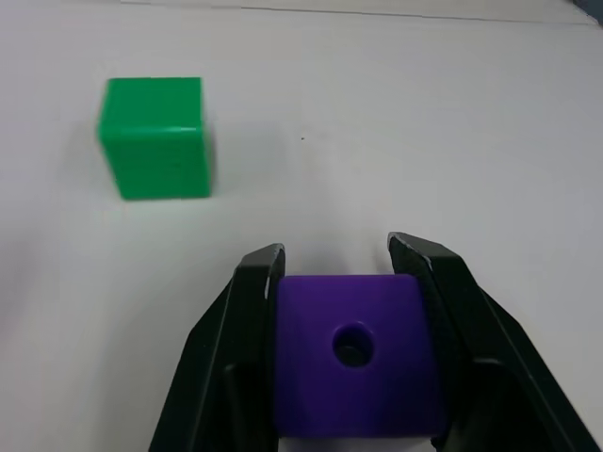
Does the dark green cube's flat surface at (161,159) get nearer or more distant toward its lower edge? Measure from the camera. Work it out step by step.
Normal (right, down, forward): [0.16, 0.76, -0.63]
Result: more distant
